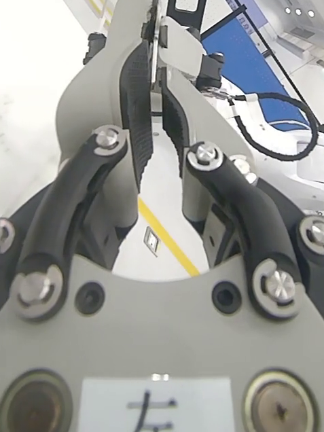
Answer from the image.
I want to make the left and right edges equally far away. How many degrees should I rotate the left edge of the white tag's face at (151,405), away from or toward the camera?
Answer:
Turn it toward the camera by 4 degrees
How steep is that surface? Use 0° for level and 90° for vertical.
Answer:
59 degrees
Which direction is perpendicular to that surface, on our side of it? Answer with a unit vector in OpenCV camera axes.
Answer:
[-0.04, -0.44, -0.90]
